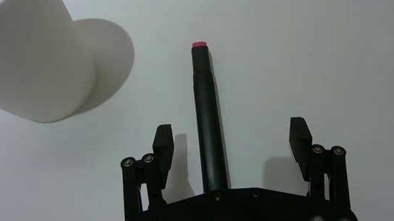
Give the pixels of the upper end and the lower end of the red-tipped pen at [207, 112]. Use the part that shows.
[200, 41] and [215, 191]
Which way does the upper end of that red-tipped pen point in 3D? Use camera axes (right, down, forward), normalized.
(-0.09, -0.94, 0.33)
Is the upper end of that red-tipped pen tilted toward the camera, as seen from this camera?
no
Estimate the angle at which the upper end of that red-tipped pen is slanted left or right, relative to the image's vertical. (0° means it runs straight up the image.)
6 deg left
